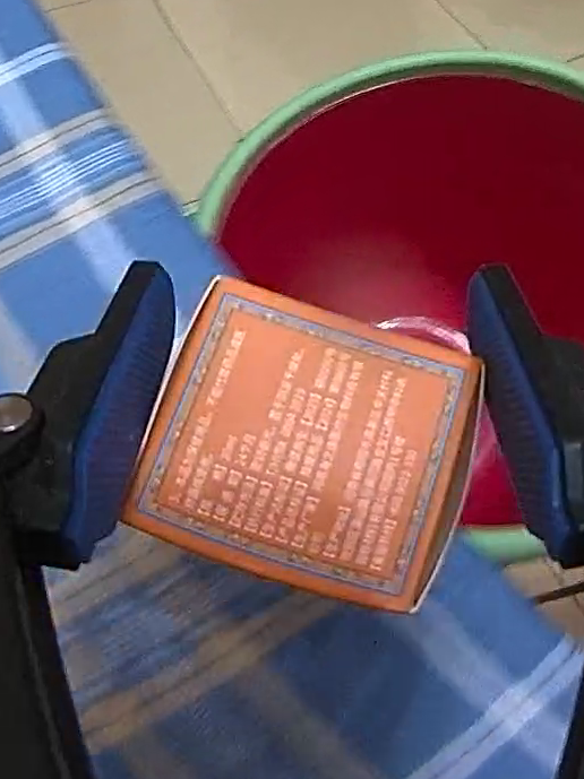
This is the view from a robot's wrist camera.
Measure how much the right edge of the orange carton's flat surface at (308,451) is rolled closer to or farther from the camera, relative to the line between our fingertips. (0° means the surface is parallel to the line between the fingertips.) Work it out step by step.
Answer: Normal (right, down, forward): (0.02, -0.26, -0.97)
Line between the fingertips: (1.00, 0.01, -0.04)
Result: 3° farther from the camera
